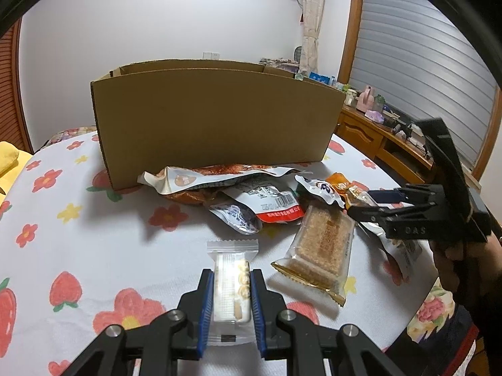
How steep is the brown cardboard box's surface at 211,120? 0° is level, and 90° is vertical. 87°
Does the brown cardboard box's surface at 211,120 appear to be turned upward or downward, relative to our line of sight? downward
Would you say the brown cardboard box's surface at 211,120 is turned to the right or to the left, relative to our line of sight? to the right
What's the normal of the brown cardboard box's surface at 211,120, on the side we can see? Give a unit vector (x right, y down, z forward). (0.43, 0.64, -0.64)
